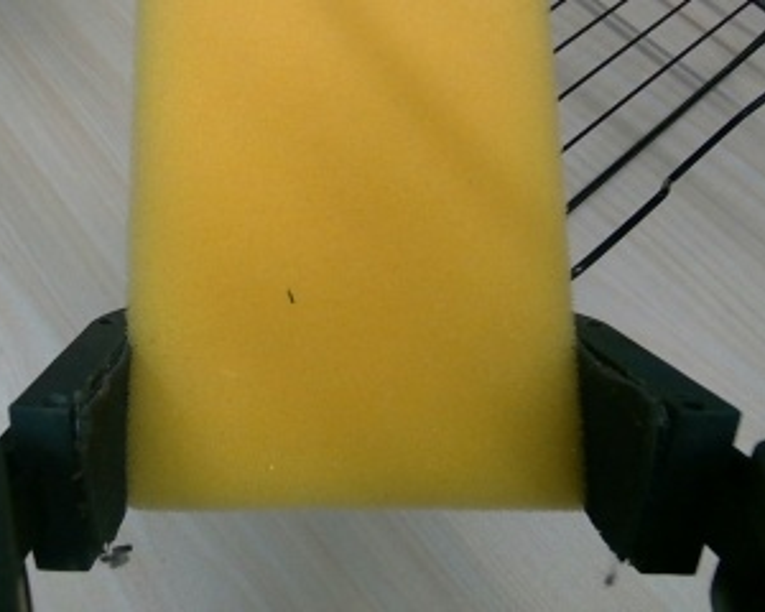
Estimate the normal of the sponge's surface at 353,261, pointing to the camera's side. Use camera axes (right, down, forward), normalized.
x=0.15, y=-0.10, z=-0.98
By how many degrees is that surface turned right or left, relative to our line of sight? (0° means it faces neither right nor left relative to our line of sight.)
6° right
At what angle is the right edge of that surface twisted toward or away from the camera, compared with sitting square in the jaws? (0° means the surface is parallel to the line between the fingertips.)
1° toward the camera
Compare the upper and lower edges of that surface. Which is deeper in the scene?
The upper edge
